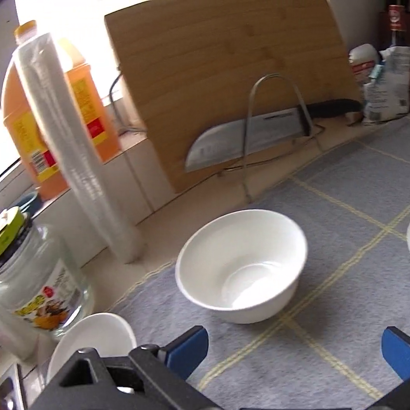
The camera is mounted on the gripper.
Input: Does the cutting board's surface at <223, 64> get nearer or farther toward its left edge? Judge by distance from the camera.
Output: nearer
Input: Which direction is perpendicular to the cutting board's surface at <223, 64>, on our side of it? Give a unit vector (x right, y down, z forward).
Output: (0.34, 0.09, -0.94)
